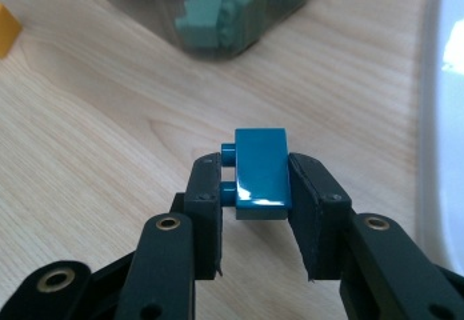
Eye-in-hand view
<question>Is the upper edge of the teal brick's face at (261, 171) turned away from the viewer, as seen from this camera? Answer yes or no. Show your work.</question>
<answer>Normal (right, down, forward): [0.01, -0.55, -0.84]
Result: Yes.</answer>
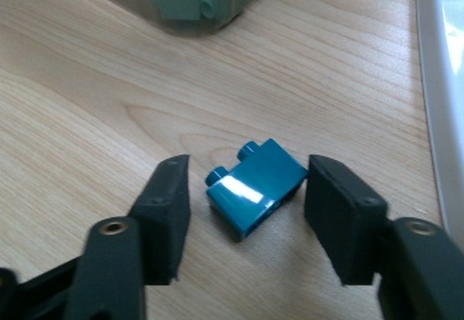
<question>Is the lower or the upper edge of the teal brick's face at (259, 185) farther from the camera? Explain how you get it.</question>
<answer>Normal (right, down, forward): [0.07, -0.45, -0.89]
Result: Upper.</answer>
